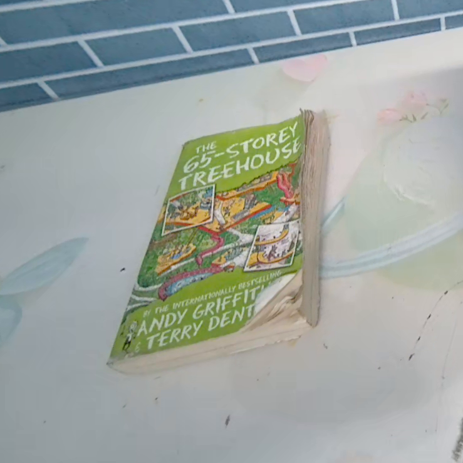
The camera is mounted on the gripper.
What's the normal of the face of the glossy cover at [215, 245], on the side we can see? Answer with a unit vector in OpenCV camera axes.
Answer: (-0.47, -0.52, -0.72)
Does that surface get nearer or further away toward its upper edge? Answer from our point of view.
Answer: further away
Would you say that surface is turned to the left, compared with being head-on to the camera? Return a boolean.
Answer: true
